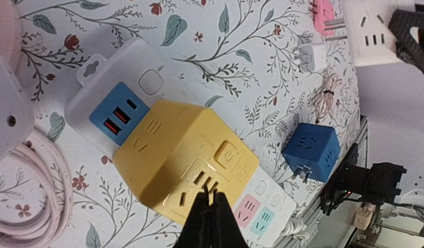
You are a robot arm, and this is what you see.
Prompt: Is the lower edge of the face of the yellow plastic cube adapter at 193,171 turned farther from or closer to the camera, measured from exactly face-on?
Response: Farther from the camera

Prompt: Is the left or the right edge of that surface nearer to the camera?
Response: The left edge

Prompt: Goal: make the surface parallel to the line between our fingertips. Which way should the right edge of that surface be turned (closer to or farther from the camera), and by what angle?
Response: Turn it 35° closer to the camera

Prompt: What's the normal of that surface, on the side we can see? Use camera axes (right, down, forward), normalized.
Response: x=0.58, y=0.16, z=-0.80

